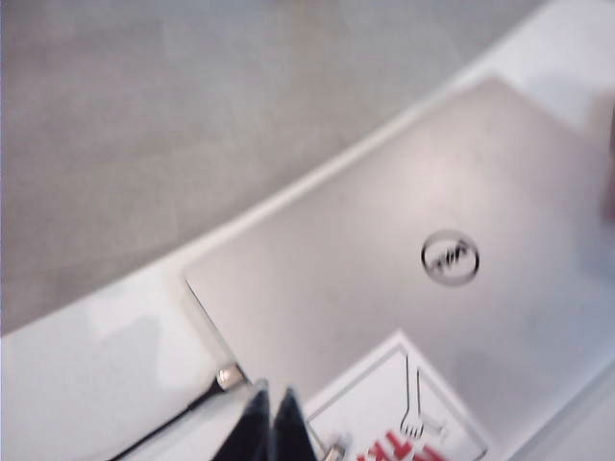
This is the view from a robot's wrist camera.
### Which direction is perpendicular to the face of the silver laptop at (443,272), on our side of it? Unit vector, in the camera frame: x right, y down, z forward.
[-0.08, -0.48, -0.87]

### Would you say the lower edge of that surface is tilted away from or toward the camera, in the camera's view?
Toward the camera

